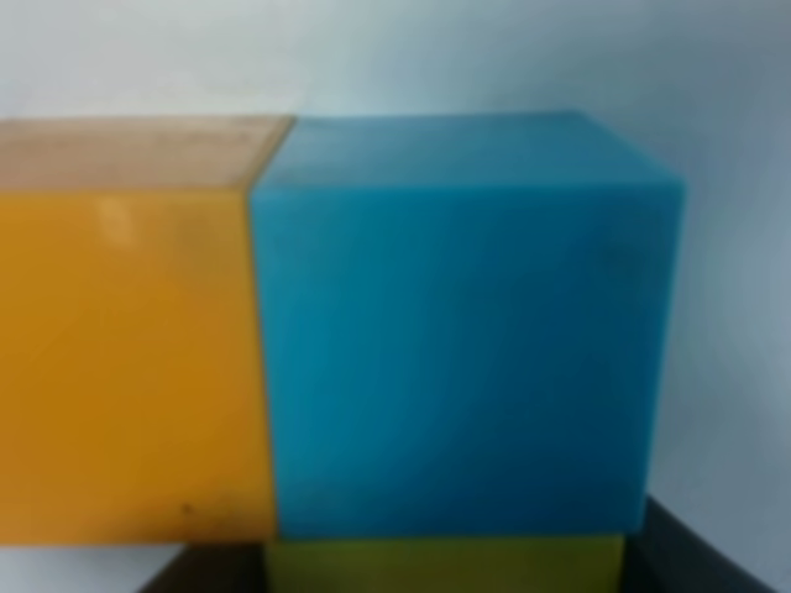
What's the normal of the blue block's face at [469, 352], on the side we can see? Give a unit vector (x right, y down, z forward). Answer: x=0.06, y=0.37, z=-0.93
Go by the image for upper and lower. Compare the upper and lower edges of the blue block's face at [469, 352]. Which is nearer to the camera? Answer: upper
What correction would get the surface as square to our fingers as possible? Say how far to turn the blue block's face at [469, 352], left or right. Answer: turn it left by 3°
